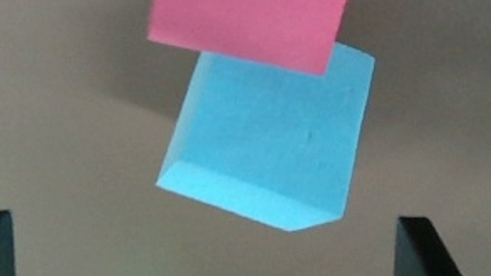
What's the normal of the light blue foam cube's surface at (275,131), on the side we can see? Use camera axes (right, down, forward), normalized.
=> (0.19, -0.24, -0.95)
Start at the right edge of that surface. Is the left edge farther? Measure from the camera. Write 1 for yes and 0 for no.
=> 0
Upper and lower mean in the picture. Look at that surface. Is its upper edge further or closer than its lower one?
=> Further.
